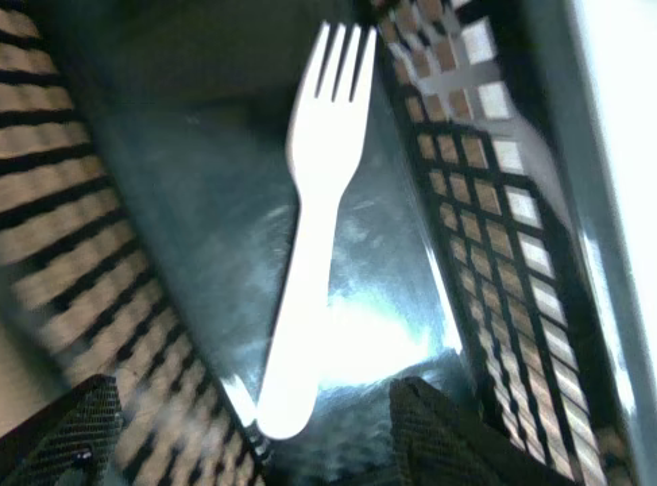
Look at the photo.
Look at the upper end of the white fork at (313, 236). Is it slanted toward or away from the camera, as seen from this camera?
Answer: toward the camera
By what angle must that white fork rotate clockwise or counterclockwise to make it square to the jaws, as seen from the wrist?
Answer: turn it 4 degrees counterclockwise
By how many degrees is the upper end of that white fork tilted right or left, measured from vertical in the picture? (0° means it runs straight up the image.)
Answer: 8 degrees right
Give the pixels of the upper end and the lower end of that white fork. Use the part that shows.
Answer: (341, 25) and (285, 441)
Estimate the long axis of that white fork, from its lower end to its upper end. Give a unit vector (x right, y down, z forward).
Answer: [0.14, -0.95, -0.27]
